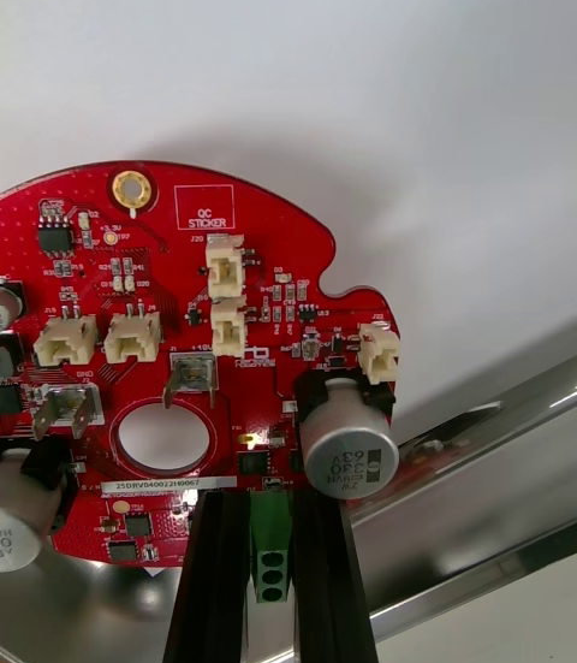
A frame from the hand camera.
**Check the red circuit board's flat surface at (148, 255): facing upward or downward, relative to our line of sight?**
Down.

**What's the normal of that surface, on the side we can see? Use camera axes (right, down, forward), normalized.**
(0.10, 0.47, -0.88)

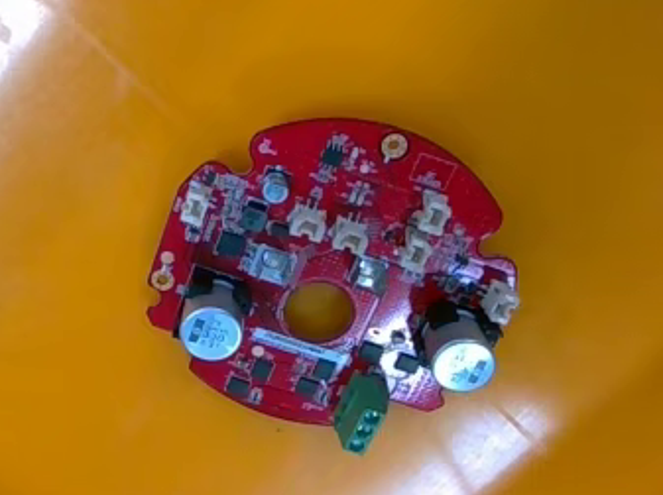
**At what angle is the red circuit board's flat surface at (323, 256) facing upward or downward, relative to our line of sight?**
28° down.

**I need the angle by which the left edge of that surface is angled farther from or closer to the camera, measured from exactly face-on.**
4° closer.

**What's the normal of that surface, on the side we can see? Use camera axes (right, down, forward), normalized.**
(0.07, 0.46, -0.89)

